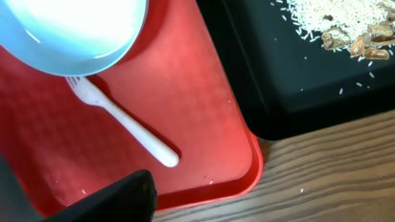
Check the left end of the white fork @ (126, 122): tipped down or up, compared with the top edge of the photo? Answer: up
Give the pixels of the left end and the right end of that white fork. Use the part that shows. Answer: (69, 76) and (177, 163)
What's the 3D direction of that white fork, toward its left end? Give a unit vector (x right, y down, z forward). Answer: [-0.75, -0.66, 0.06]
